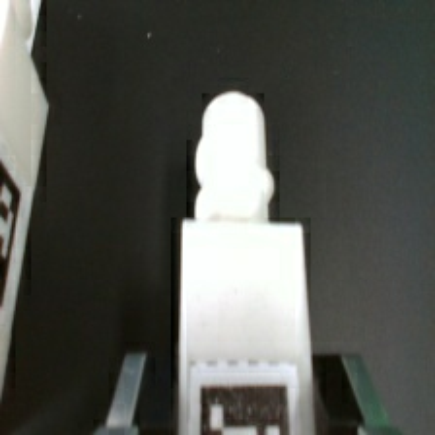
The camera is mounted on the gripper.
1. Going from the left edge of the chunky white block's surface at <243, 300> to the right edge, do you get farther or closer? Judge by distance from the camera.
farther
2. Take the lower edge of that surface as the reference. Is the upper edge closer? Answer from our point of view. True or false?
false
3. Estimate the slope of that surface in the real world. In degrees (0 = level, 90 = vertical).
6 degrees
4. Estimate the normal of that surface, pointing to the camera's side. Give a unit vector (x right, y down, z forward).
(0.07, -0.29, -0.95)
